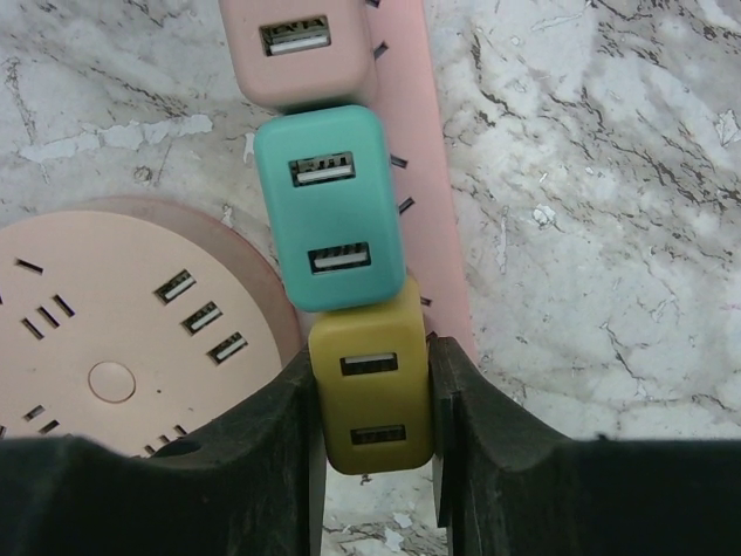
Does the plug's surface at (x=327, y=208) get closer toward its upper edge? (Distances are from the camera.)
Yes.
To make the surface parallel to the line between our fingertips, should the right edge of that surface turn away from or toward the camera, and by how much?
Turn it 2 degrees toward the camera.
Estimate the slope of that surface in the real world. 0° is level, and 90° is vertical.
1 degree.
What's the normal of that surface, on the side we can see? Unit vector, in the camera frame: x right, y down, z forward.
(-0.02, 0.28, -0.96)
